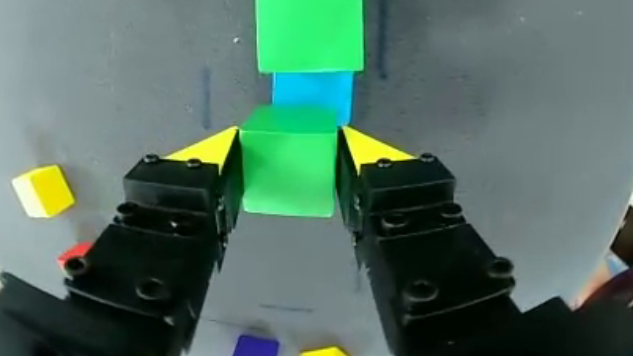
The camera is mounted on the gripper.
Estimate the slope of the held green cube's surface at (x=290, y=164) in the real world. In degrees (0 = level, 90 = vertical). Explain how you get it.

Normal (right, down, forward): [-0.09, 0.43, -0.90]
Up: [-0.06, 0.47, -0.88]
Result: 3°.

